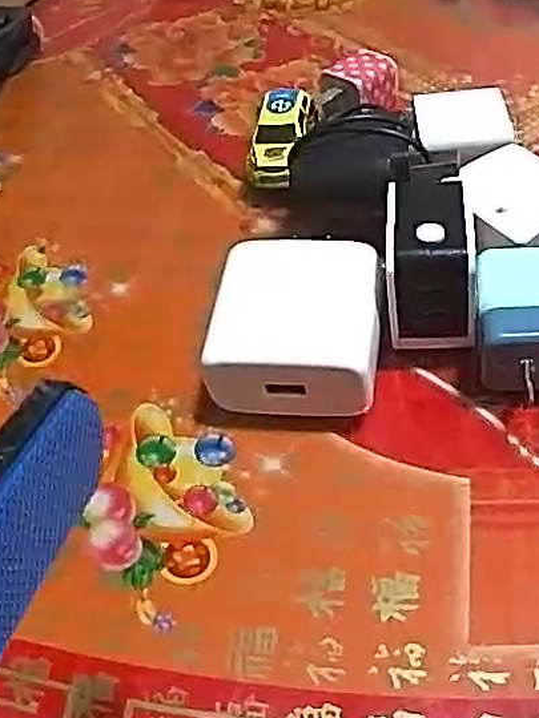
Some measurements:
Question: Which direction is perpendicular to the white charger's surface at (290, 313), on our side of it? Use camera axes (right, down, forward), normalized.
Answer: (-0.17, -0.62, -0.77)

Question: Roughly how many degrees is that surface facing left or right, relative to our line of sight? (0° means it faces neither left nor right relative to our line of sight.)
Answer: 11 deg left

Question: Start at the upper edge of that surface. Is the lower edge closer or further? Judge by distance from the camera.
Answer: closer

